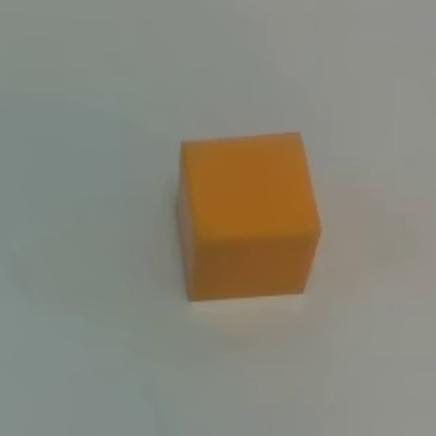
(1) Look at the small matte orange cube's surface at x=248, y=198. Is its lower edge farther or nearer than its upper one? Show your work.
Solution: Normal (right, down, forward): x=0.07, y=-0.55, z=-0.83
Result: Nearer.
